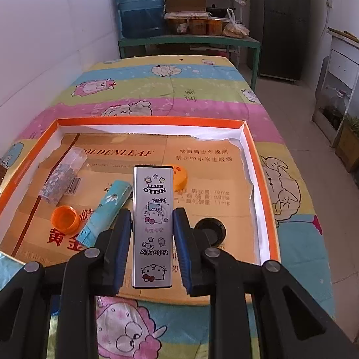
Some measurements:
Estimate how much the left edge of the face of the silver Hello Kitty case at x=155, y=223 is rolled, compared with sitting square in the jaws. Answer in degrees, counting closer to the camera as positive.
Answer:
4
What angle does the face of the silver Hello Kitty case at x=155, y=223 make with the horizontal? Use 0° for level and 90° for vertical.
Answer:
30°
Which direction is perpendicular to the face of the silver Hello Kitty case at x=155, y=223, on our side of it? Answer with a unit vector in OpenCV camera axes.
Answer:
(0.20, -0.21, -0.96)
